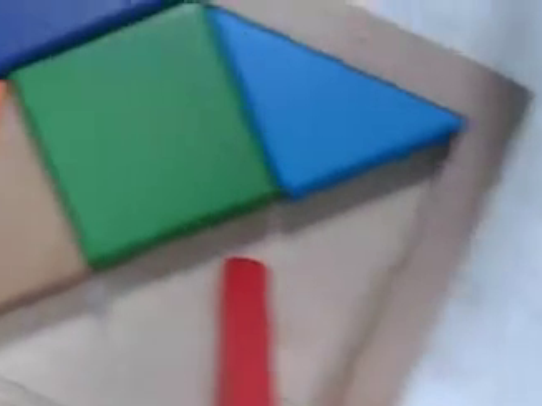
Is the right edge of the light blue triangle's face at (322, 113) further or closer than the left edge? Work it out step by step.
Normal (right, down, forward): [0.19, -0.25, -0.95]
Result: Further.
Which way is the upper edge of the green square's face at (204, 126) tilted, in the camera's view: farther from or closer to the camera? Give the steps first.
Normal (right, down, forward): [0.17, -0.21, -0.96]
Result: Farther.
